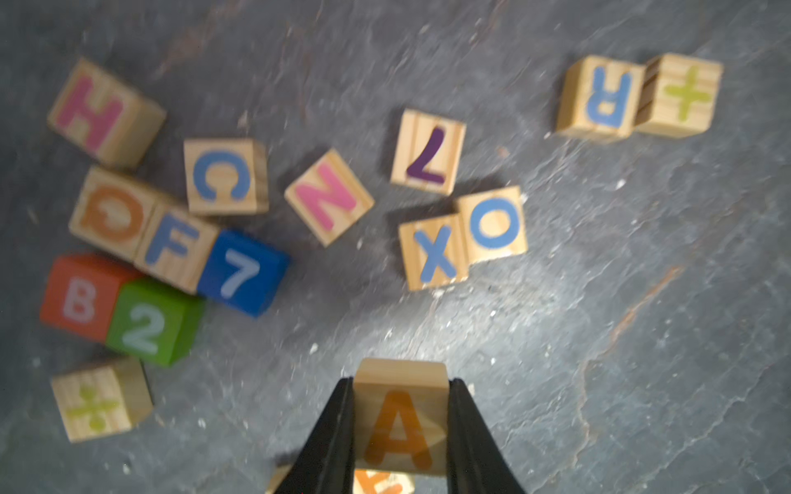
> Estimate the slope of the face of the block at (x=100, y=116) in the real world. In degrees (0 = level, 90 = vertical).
2 degrees
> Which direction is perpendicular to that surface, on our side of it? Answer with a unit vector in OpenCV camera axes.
(0.06, 0.14, -0.99)
